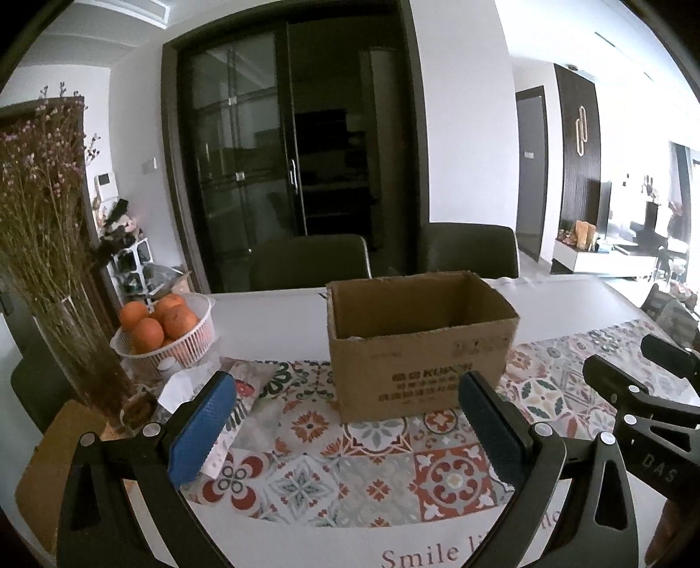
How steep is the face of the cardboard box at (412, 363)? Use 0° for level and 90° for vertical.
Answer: 90°
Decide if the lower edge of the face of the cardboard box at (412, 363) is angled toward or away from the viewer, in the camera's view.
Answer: away
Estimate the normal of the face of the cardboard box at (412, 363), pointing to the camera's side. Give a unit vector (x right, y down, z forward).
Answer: x=0.06, y=0.43, z=-0.90
